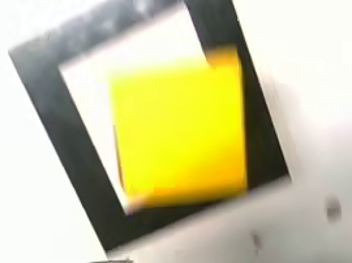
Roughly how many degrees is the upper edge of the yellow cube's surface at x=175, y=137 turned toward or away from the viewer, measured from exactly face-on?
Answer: 3 degrees toward the viewer.
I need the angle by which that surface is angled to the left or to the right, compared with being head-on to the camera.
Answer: 2 degrees to the right.
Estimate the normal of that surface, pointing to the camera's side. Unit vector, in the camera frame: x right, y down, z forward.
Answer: (0.04, 0.03, -1.00)
